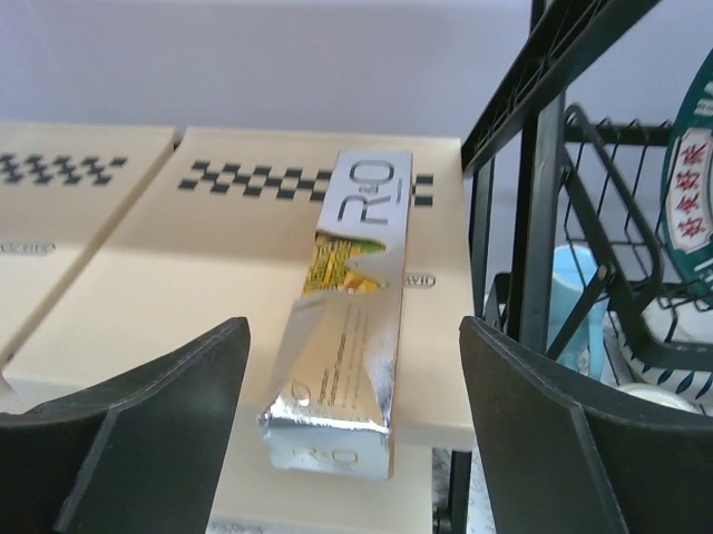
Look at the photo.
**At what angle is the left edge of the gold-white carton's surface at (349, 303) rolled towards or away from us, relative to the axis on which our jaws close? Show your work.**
Normal (right, down, forward): (-0.07, -0.72, -0.69)
Line between the fingertips: (1.00, 0.00, -0.01)
Result: away from us by 4 degrees

